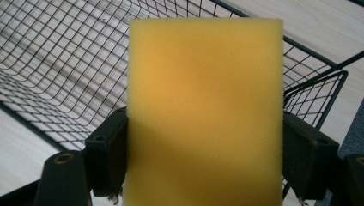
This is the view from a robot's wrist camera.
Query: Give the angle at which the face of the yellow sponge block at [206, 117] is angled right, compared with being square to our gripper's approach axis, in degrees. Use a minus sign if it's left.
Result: -2
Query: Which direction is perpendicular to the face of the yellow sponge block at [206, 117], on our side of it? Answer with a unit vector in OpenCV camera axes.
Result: [-0.03, 0.04, -1.00]
